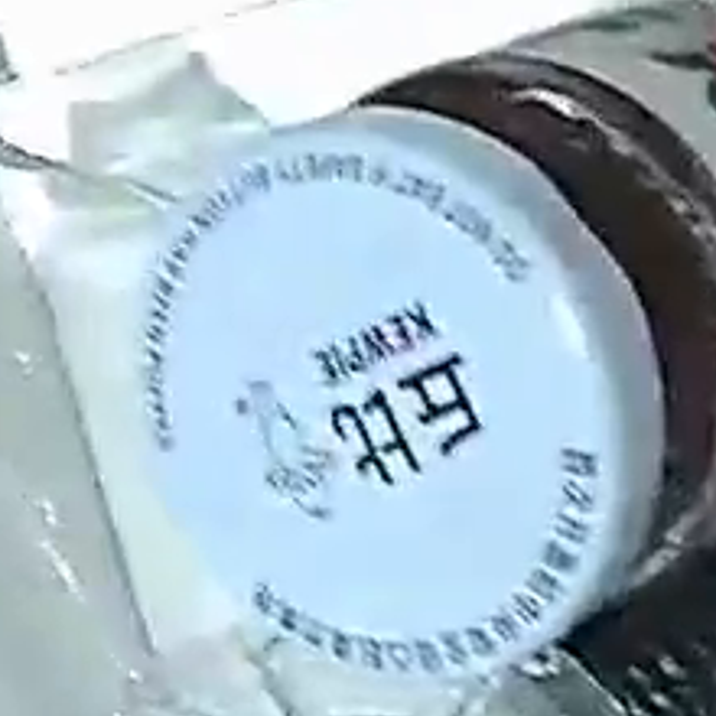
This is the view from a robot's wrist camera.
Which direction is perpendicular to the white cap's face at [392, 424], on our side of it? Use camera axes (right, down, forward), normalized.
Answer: [-0.55, 0.26, -0.79]
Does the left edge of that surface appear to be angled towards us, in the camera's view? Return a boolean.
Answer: false
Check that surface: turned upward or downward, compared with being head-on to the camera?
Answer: down
